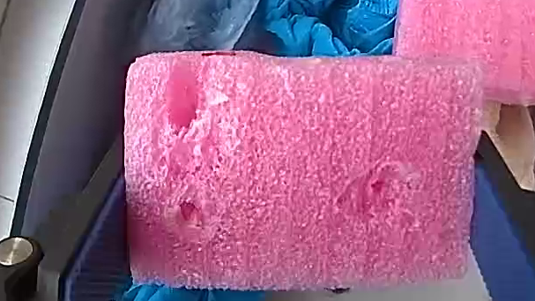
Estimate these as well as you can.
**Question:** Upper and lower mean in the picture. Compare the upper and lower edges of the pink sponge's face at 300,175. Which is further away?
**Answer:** The lower edge

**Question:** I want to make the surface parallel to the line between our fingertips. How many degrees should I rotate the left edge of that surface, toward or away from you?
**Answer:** Turn it 4 degrees away from me

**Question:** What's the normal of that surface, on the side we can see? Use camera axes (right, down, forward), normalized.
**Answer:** (0.02, 0.16, -0.99)

